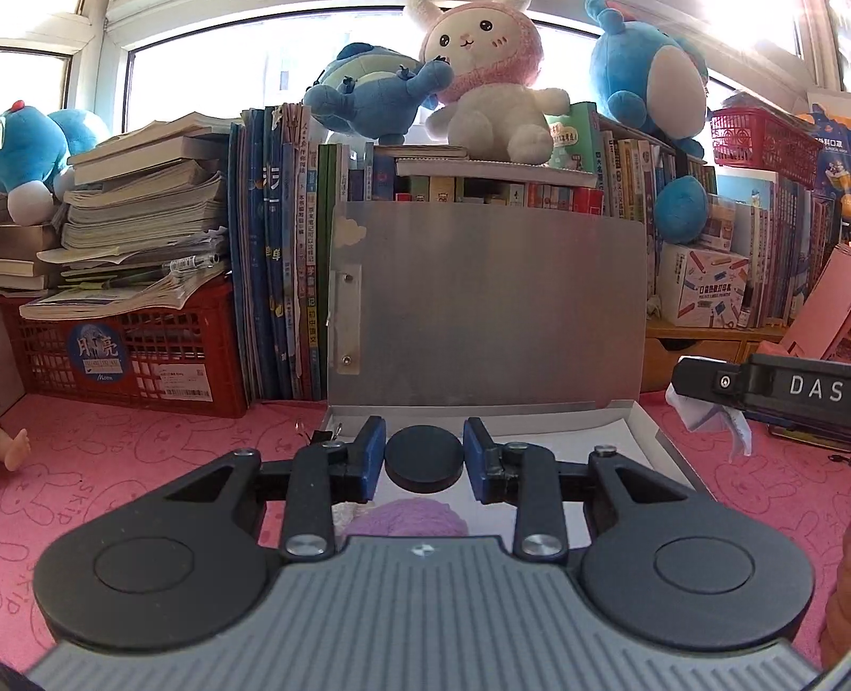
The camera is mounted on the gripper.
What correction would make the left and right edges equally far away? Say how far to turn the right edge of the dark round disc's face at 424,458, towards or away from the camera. Turn it away from the camera by 1°.
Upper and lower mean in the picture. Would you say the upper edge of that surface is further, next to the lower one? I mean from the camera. Yes.
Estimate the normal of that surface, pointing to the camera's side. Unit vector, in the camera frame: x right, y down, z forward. [-0.01, -0.78, -0.62]
